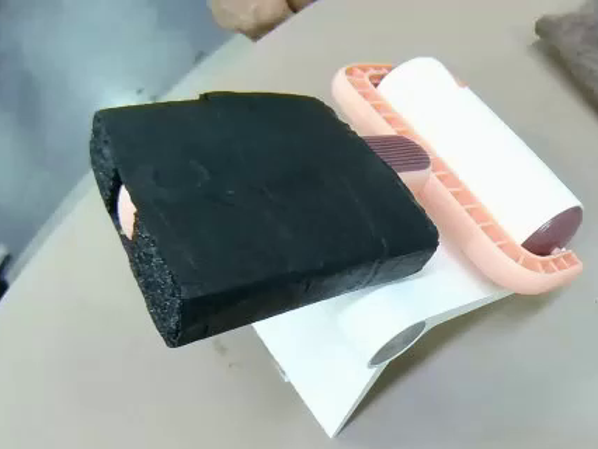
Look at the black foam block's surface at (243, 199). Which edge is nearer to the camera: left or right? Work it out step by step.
Normal (right, down, forward): [0.30, -0.67, -0.68]
Result: Left.

